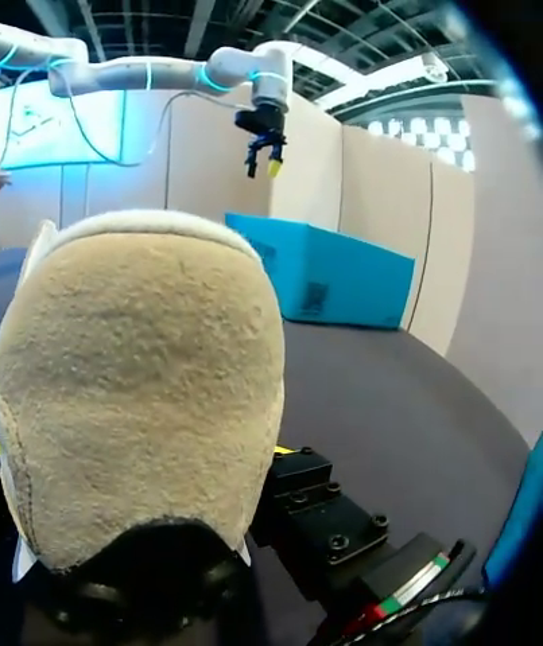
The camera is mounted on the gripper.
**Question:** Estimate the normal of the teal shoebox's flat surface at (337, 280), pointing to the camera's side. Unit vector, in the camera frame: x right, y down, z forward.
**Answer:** (0.43, 0.40, -0.81)

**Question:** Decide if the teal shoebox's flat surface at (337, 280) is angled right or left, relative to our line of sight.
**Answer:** right

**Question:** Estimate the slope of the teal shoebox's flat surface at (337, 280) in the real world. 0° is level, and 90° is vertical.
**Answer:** 90°

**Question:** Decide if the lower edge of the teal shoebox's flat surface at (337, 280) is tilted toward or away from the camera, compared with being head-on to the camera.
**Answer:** away

